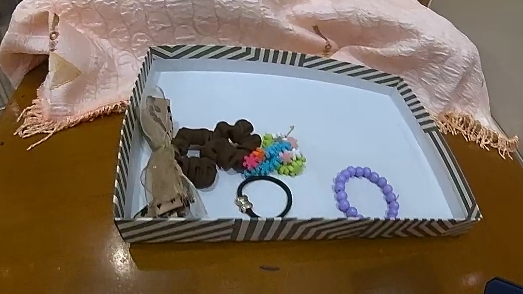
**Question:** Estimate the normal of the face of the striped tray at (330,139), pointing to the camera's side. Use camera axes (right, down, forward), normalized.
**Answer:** [0.18, -0.68, -0.71]

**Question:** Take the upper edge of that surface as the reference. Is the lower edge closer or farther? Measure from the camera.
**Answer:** closer

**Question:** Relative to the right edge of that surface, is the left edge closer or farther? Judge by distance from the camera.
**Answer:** closer

